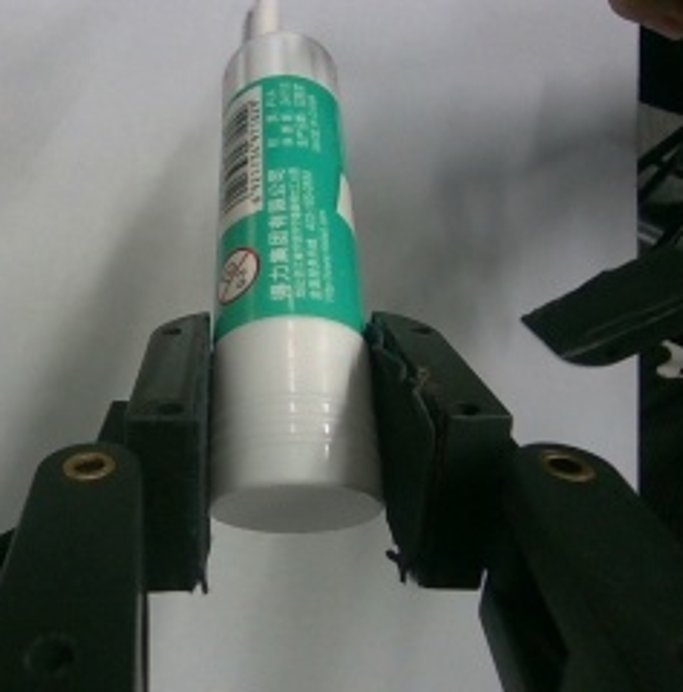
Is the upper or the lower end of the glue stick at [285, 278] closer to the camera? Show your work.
Ends: upper [271, 2]; lower [298, 532]
Axis, lower to upper (right, down, forward): x=-0.08, y=-0.87, z=0.48
Result: Lower

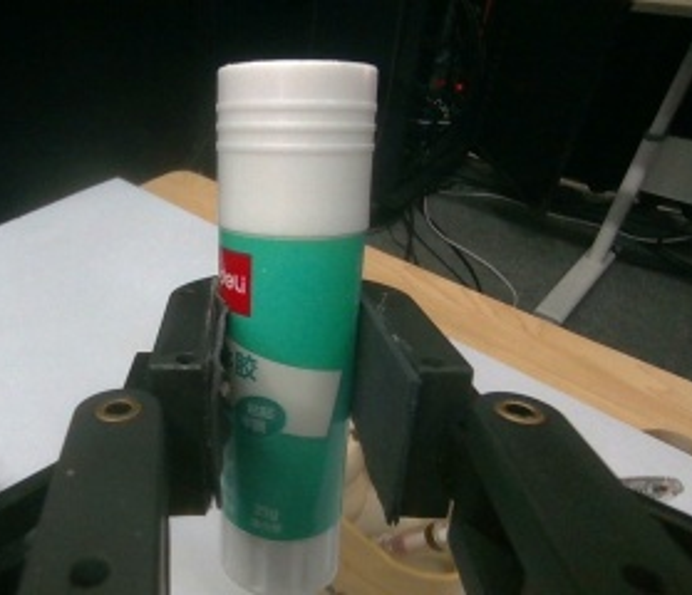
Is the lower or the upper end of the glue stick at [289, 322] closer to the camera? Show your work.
Ends: upper [300, 60]; lower [276, 593]
Axis, lower to upper (right, down, forward): x=0.07, y=-0.97, z=-0.25
Result: Upper

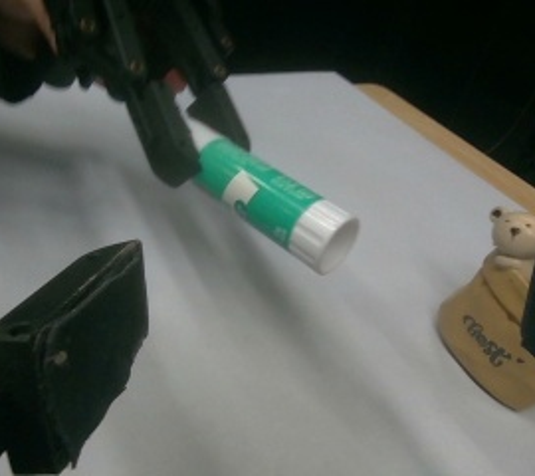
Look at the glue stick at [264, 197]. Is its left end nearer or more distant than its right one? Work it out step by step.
Ends: left [179, 136]; right [345, 256]
Axis, right to left (right, down, forward): x=-0.69, y=-0.54, z=0.48
Result: More distant

